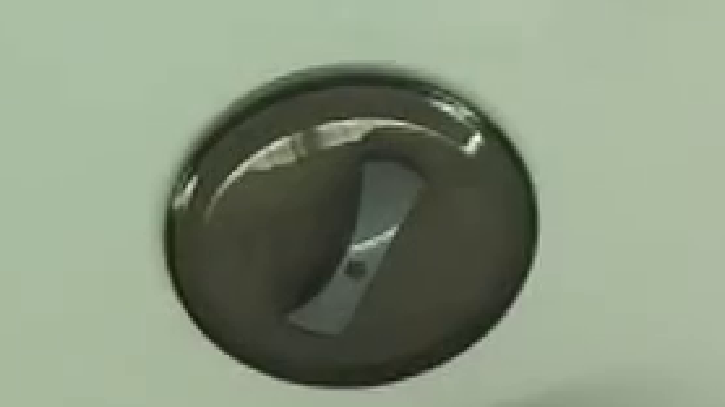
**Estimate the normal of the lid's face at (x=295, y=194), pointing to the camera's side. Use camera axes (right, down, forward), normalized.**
(0.11, 0.52, -0.85)

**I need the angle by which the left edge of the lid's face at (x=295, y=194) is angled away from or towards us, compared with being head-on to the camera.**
5 degrees towards us.

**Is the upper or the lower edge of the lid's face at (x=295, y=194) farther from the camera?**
The lower edge.

